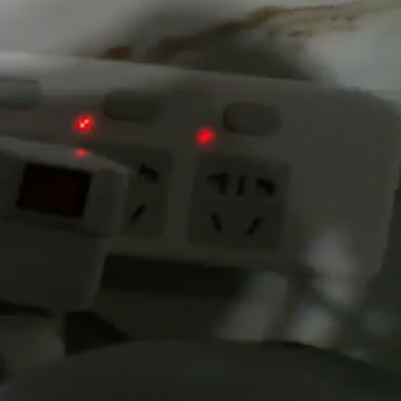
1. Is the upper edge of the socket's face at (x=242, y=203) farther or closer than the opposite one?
Closer.
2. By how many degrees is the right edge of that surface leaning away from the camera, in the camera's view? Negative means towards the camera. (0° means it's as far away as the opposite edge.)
30
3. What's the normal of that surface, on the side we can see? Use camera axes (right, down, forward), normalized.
[0.45, 0.18, -0.87]
